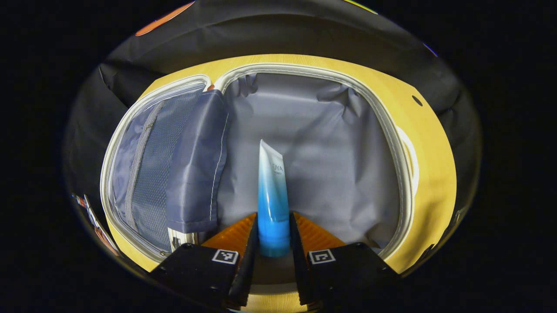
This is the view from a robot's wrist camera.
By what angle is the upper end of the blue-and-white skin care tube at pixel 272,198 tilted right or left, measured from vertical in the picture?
2 degrees left.
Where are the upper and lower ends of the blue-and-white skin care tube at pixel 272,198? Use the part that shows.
270,139 and 275,256
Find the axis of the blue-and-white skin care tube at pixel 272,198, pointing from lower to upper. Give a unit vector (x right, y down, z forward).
(-0.04, -0.93, 0.36)
